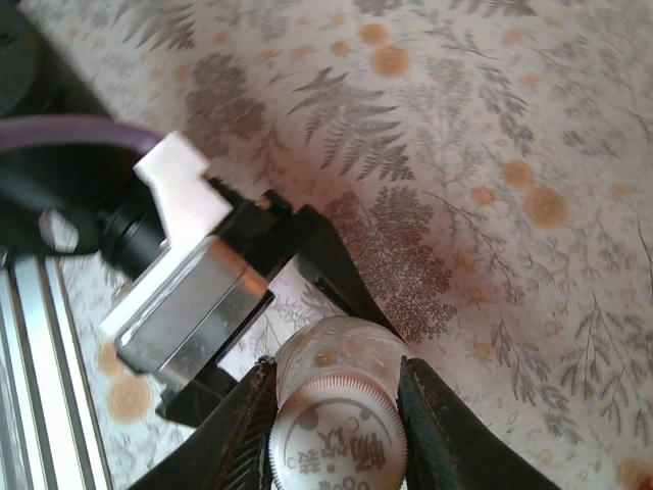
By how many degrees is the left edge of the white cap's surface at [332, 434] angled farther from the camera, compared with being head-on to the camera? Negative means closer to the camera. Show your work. Normal (right, down, forward): x=-0.05, y=-0.22, z=-0.97
Result: 2
